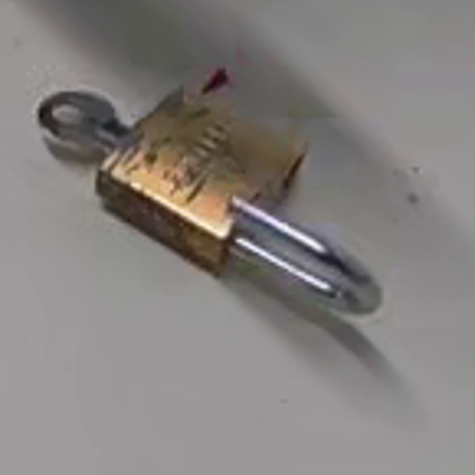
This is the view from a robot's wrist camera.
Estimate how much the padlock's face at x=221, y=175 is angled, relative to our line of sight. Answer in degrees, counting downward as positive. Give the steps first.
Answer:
Normal (right, down, forward): [0.20, -0.66, -0.73]
Result: -45
